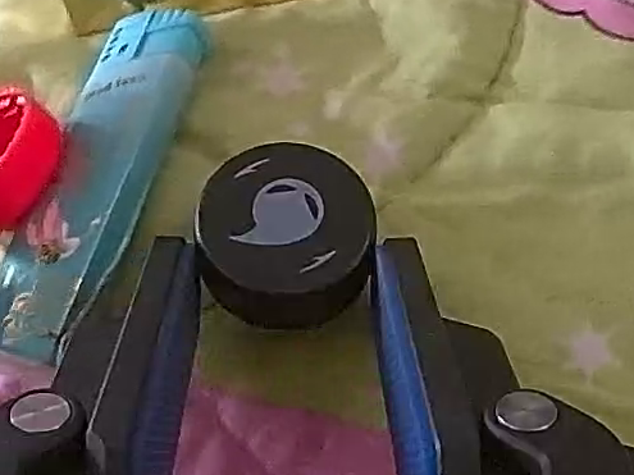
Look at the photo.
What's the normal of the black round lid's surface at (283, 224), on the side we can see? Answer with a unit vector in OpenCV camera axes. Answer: x=-0.06, y=-0.38, z=-0.92
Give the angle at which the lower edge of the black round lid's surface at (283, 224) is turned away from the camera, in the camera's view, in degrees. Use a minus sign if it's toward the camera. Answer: -24
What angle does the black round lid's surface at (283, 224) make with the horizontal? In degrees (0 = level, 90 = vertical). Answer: 5°
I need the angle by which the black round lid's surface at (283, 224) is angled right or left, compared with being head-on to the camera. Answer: left by 6°
